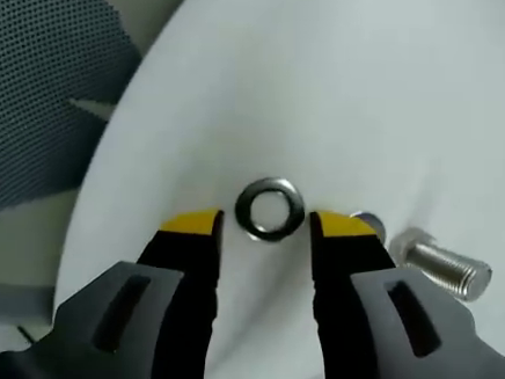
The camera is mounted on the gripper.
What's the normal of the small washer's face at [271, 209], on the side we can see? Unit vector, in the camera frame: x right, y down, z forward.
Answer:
x=-0.06, y=0.08, z=-0.99
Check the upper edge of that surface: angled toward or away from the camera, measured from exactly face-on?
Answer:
Toward
